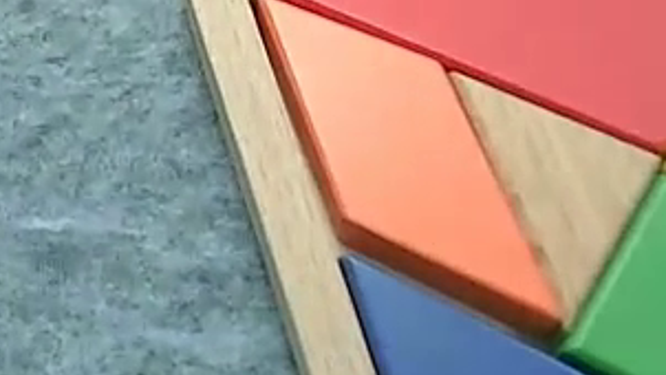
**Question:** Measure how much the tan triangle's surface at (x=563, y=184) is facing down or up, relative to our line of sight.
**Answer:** 28 deg up

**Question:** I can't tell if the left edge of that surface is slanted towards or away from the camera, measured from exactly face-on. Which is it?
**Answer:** Towards

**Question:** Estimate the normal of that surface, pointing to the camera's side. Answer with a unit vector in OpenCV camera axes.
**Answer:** [0.13, -0.44, -0.89]

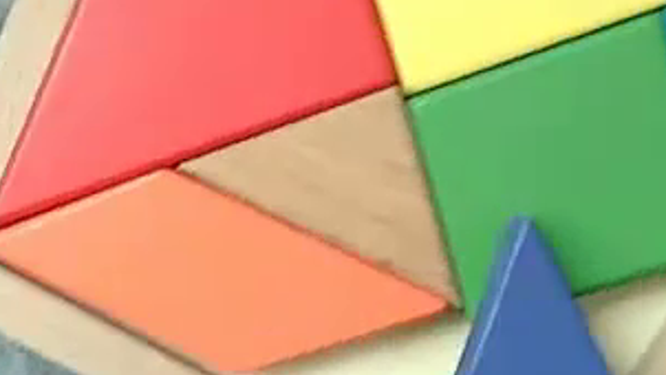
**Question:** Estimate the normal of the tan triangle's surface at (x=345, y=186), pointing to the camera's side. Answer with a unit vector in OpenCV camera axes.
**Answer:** [-0.03, 0.00, -1.00]

